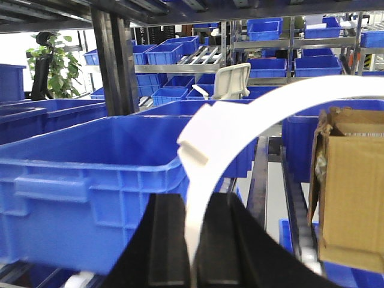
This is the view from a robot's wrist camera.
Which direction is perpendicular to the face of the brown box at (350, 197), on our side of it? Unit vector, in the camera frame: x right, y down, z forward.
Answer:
(-0.34, 0.16, -0.92)
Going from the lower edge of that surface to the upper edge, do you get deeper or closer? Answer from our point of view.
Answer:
Closer
